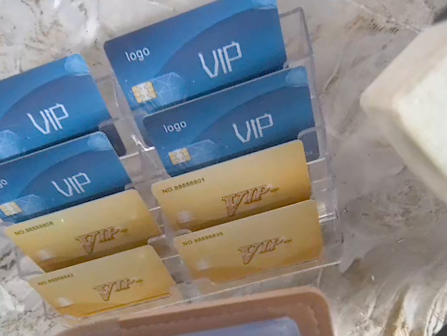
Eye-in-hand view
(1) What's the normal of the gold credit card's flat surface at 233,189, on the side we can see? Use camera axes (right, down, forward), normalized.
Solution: x=0.05, y=0.63, z=-0.78
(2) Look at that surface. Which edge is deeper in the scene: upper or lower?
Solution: lower
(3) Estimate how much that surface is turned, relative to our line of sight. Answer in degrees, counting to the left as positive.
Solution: -5
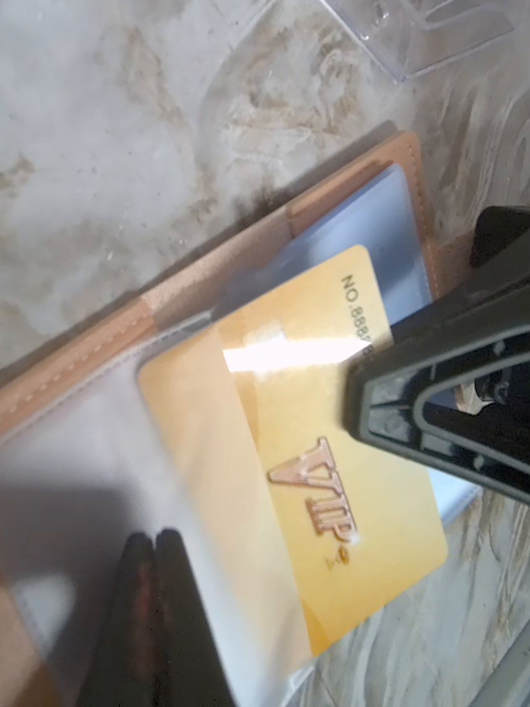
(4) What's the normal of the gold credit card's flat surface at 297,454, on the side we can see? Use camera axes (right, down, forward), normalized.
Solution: x=0.49, y=0.24, z=-0.84
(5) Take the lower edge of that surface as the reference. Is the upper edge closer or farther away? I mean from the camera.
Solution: closer
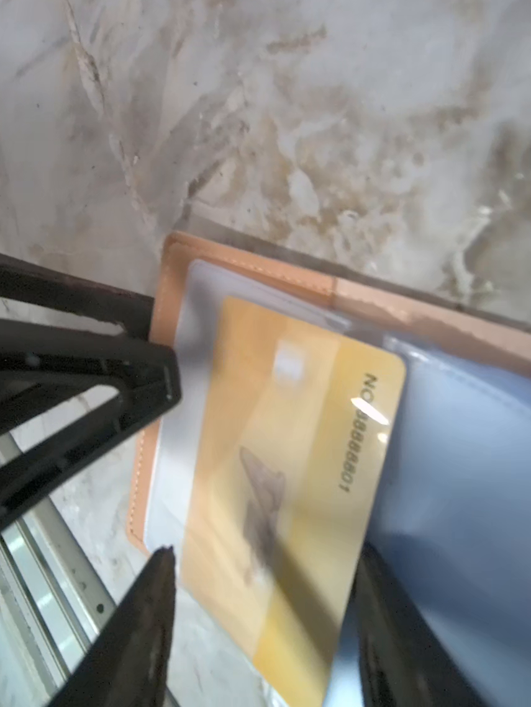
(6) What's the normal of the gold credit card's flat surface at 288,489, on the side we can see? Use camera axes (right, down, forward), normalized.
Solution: x=-0.64, y=0.07, z=-0.77
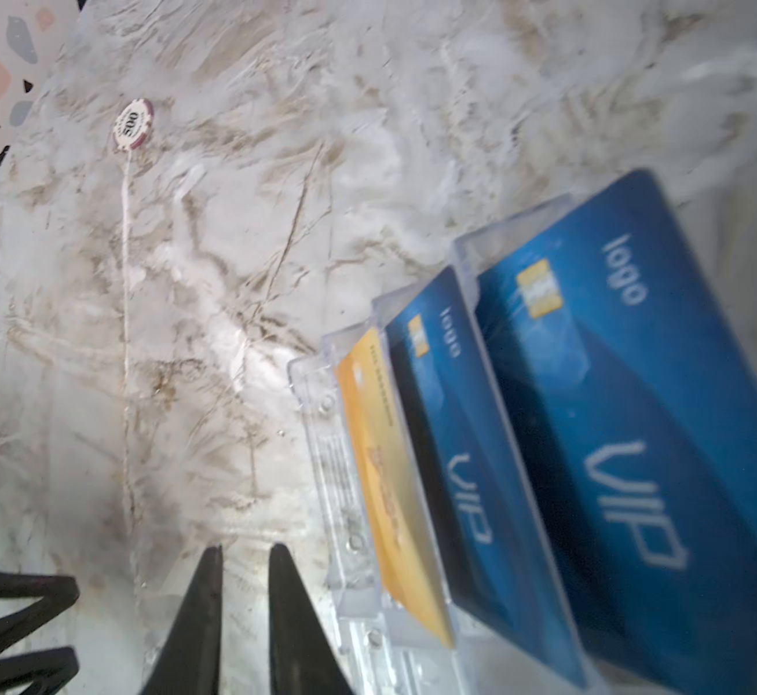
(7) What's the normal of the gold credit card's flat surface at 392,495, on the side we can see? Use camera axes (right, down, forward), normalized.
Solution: x=-0.91, y=0.15, z=-0.38
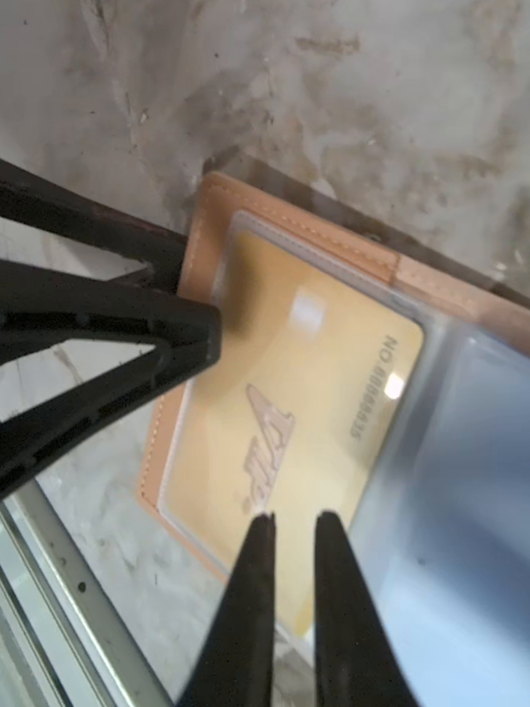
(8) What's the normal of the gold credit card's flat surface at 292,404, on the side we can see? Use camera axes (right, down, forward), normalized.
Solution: x=-0.59, y=0.21, z=-0.78
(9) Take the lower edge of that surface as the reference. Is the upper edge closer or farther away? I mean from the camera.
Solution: closer
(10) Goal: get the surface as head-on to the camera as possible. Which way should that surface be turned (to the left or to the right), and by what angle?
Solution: turn it 34° right
